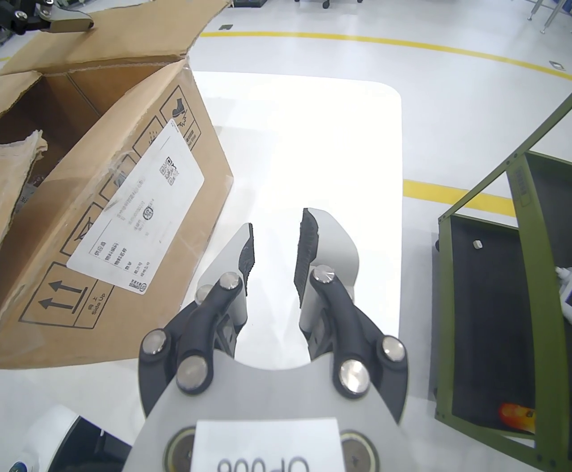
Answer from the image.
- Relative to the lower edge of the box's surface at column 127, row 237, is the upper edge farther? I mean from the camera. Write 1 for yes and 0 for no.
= 0
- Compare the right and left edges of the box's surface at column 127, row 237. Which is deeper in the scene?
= The right edge.
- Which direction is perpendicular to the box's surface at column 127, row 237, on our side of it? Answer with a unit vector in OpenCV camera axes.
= [0.97, 0.19, -0.17]
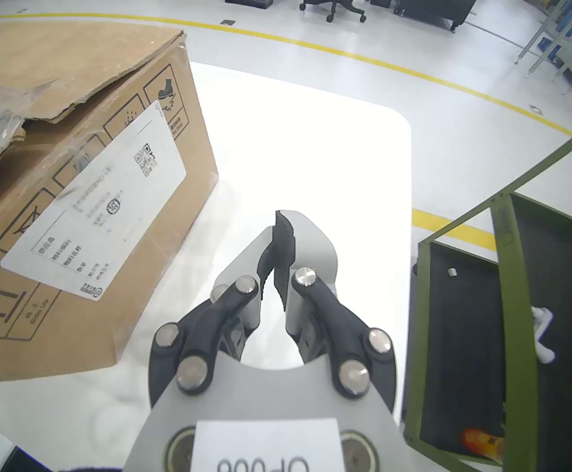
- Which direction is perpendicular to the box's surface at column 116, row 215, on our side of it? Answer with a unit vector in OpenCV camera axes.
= [0.95, 0.31, -0.07]
